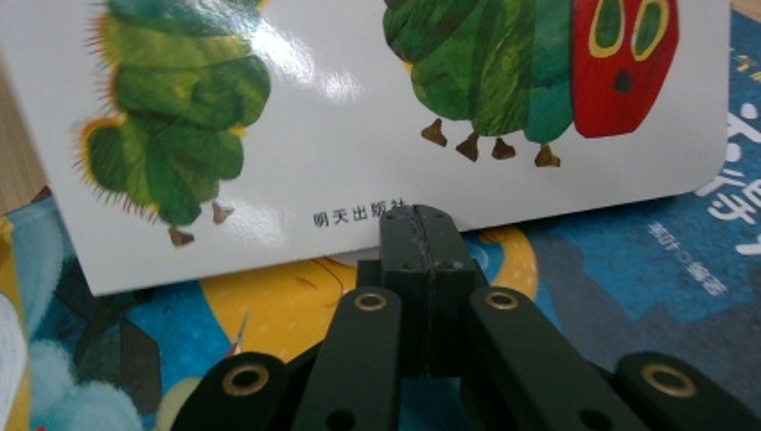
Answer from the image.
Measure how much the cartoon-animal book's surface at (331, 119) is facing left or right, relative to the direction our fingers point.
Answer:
2 degrees right
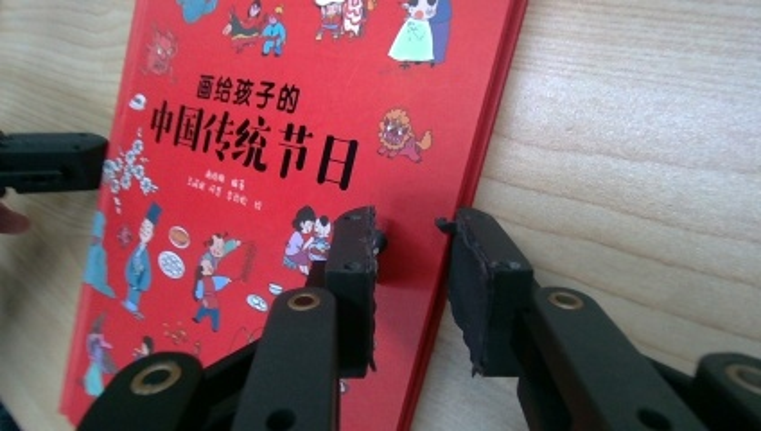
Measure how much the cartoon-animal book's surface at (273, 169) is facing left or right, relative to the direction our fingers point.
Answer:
29 degrees left
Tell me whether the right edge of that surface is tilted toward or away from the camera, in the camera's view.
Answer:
Toward
